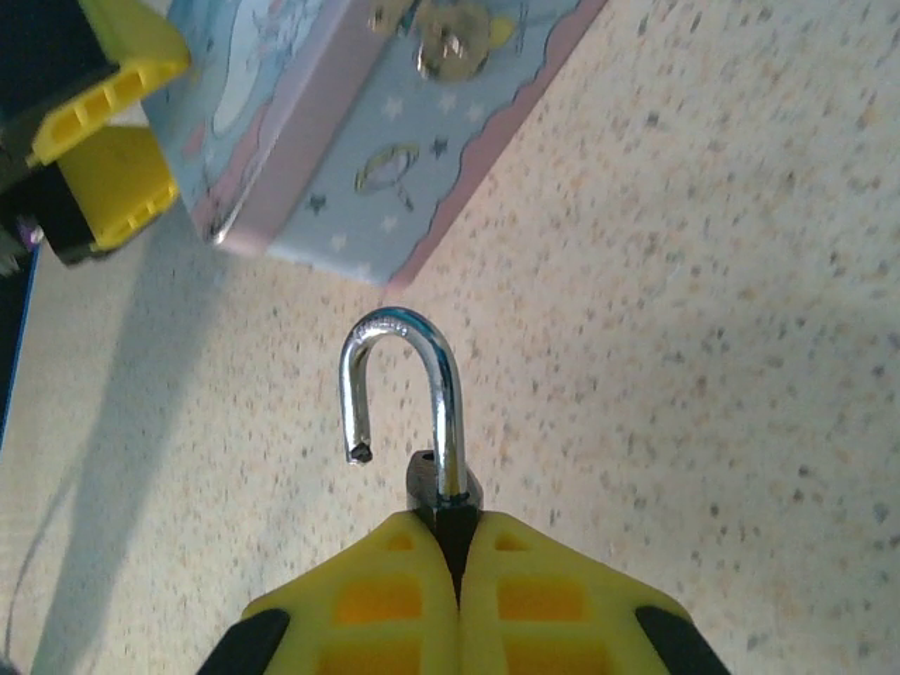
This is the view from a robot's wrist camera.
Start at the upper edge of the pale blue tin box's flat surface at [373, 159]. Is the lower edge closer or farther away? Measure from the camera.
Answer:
farther away
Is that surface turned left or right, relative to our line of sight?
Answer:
right
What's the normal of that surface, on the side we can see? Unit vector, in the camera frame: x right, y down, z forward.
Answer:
(0.53, 0.64, -0.55)
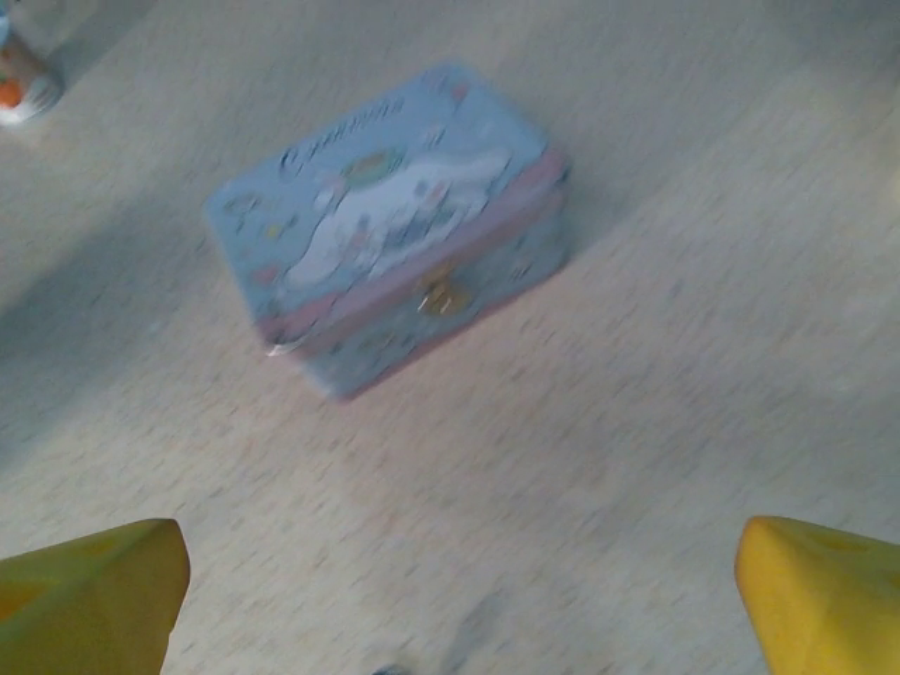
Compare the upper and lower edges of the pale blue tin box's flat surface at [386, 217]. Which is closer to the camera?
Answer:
lower
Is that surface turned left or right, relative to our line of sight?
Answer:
left
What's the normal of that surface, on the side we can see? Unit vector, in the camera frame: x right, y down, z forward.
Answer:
(-0.19, -0.46, -0.87)
